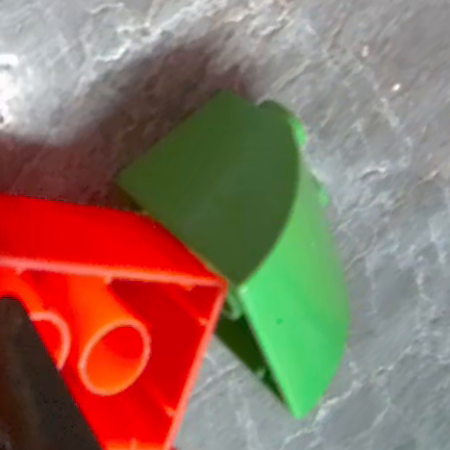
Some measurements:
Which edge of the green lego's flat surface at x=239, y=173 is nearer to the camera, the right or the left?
right

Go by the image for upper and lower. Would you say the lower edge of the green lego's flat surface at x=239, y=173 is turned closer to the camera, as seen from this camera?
yes

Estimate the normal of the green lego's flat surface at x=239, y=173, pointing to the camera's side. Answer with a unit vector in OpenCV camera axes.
[-0.22, -0.61, -0.76]

